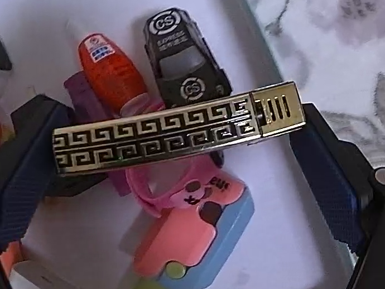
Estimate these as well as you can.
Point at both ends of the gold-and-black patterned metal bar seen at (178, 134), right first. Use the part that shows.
(301, 101) and (54, 156)
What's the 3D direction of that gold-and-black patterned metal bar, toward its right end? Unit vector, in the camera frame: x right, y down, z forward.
(0.97, -0.23, 0.07)
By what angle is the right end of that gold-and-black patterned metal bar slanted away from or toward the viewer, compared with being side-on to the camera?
away from the viewer by 2°
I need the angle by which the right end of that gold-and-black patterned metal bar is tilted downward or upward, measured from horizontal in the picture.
upward by 12°
